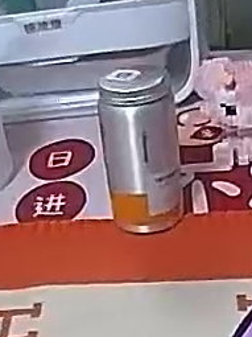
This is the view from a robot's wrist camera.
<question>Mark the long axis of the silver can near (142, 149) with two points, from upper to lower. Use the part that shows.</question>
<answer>(131, 66) and (154, 231)</answer>
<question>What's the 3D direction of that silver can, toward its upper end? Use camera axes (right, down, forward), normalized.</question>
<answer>[-0.14, -0.90, -0.42]</answer>
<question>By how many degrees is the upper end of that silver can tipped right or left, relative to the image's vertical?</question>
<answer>left by 8 degrees</answer>
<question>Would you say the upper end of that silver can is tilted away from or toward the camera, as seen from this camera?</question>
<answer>toward</answer>
